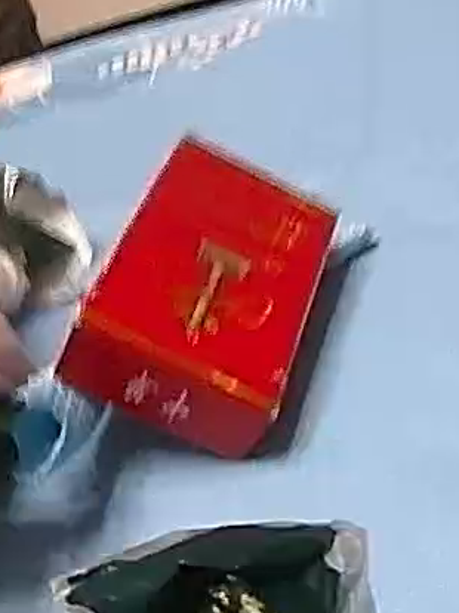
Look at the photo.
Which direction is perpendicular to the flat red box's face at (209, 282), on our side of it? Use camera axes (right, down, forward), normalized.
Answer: [0.36, -0.60, -0.71]
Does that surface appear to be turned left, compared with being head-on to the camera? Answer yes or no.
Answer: No
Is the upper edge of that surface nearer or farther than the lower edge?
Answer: Farther
